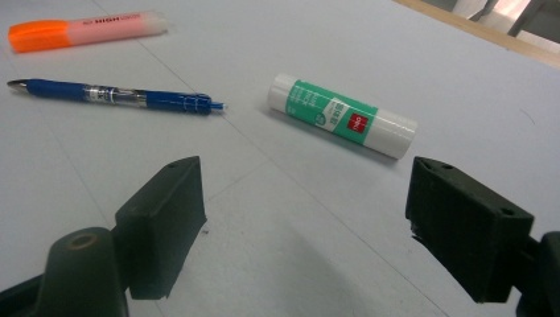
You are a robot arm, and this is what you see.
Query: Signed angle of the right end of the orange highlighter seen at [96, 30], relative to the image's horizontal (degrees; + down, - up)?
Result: -7
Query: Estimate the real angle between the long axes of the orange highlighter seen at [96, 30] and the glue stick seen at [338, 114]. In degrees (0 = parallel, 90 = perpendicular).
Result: 52°.
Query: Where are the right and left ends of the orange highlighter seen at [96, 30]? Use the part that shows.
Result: [165, 21] and [9, 39]
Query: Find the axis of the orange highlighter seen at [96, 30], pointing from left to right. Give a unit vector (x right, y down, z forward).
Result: [0.91, -0.28, 0.32]
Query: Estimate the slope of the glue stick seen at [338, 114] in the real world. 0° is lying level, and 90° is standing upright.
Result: 1°.
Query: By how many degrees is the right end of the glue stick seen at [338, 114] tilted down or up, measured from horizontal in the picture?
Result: Down by 21°.
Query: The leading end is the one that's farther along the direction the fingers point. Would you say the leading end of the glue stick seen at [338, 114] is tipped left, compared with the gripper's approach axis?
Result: Yes.
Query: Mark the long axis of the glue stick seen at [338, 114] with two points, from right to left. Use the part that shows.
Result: [411, 141] and [270, 89]
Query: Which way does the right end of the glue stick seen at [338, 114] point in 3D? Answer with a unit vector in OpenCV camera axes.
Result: [0.89, 0.39, -0.25]
